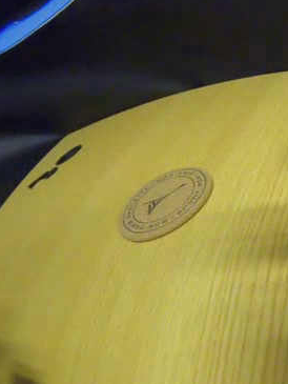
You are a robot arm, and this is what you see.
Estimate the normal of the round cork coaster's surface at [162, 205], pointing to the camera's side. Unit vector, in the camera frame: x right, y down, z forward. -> [-0.50, -0.71, -0.49]
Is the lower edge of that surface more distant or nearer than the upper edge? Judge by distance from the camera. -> nearer
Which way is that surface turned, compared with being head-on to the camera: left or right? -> left
